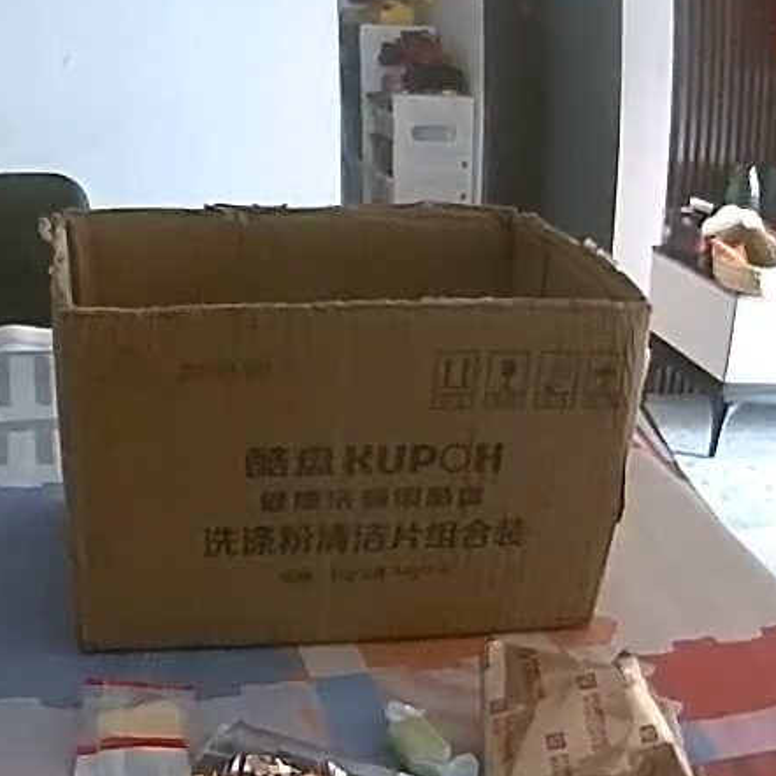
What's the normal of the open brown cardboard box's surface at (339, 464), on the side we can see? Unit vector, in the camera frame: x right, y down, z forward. (0.24, 0.41, -0.88)
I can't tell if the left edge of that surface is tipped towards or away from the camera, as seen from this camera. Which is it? Towards
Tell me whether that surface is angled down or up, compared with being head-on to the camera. Down
